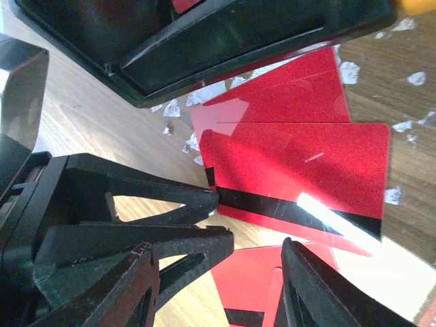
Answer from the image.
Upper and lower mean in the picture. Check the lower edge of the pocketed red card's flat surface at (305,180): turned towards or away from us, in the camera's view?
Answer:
away from us
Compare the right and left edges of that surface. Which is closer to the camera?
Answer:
the right edge
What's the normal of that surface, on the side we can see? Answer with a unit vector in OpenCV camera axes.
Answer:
(-0.66, 0.18, -0.73)
